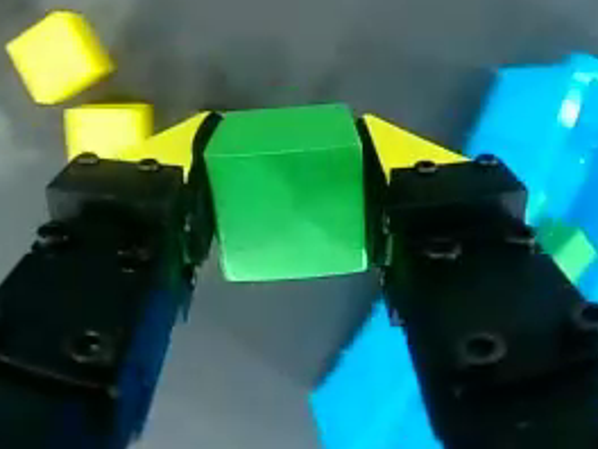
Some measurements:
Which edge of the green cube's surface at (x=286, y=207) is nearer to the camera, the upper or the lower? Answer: the upper edge
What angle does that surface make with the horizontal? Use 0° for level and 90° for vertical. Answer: 10 degrees
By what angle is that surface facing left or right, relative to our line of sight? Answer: 1 degree left
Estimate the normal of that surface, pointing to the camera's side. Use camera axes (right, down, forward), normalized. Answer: x=0.00, y=0.46, z=-0.89
